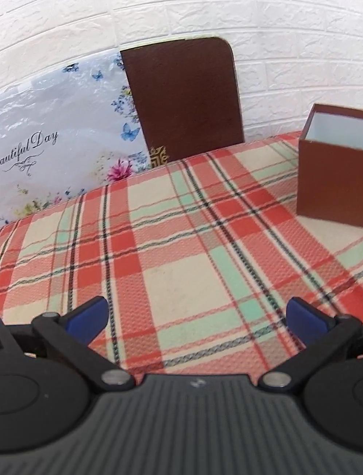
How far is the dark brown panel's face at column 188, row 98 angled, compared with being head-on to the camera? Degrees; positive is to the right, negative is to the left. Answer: 16
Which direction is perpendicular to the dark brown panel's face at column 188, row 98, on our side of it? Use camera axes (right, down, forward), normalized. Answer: [0.25, 0.52, -0.82]
